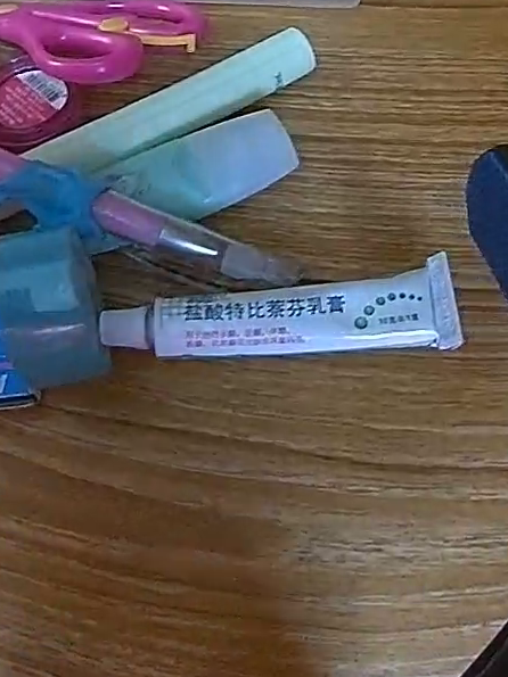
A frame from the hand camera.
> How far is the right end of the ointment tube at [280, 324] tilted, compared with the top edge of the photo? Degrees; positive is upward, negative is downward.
4
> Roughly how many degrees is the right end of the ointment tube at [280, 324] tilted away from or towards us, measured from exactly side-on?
away by 3 degrees
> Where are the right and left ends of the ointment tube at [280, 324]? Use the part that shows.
[460, 303] and [99, 329]
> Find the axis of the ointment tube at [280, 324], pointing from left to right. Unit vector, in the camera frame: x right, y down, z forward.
[1.00, -0.05, 0.02]
